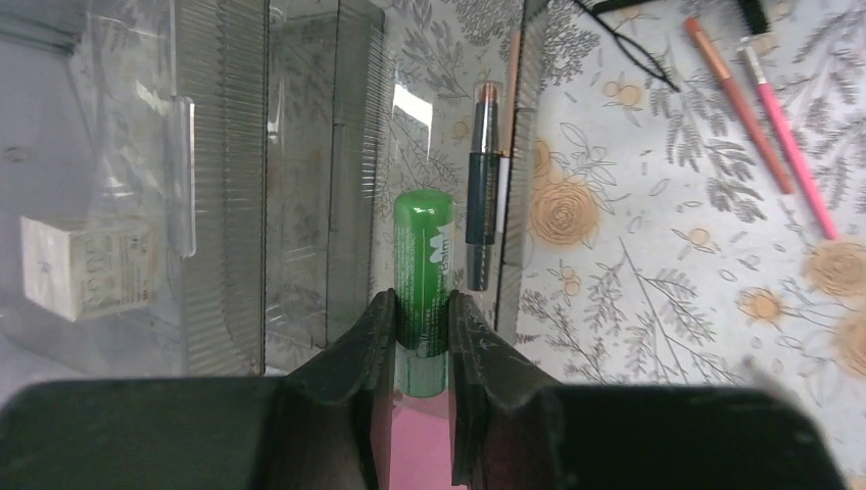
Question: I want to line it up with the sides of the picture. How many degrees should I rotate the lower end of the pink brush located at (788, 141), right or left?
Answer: Turn it left by 25 degrees

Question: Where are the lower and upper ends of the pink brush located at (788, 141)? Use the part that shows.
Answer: (833, 239) and (744, 46)

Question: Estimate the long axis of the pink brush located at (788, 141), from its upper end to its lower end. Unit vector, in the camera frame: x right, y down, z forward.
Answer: x=0.38, y=0.92, z=-0.06

